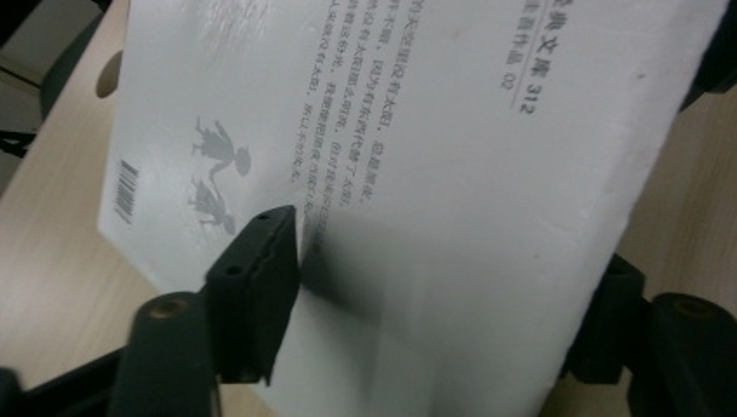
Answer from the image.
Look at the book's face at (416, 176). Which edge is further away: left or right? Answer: left
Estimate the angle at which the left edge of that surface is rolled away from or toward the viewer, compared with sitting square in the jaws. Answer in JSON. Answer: {"direction": "away", "degrees": 33}
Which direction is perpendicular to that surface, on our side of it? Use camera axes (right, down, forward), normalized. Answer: x=-0.54, y=-0.04, z=-0.84
